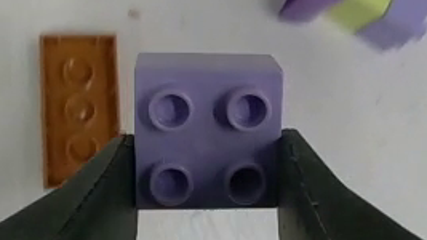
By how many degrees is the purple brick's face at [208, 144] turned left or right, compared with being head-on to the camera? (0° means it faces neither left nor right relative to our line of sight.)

Right by 6 deg.

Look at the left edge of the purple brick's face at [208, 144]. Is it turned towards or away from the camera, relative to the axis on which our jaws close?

Towards.

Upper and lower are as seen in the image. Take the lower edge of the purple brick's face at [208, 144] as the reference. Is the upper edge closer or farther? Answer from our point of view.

Closer.

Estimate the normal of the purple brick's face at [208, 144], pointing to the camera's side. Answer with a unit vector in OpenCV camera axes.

x=0.12, y=0.16, z=-0.98

